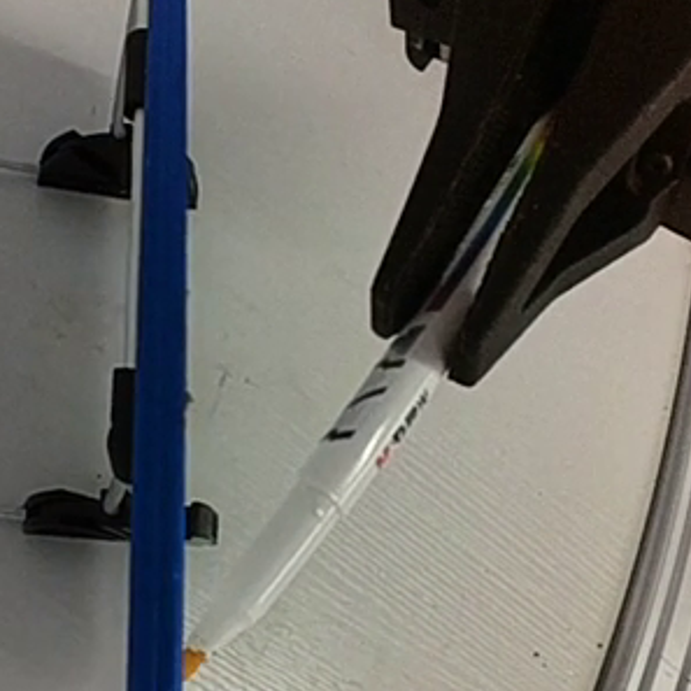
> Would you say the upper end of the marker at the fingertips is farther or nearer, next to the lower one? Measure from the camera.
farther
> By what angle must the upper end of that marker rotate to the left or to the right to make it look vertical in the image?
turn it 33 degrees left
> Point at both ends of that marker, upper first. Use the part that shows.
column 552, row 124 and column 187, row 678
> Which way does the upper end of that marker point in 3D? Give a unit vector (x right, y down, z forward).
(0.54, -0.78, 0.32)
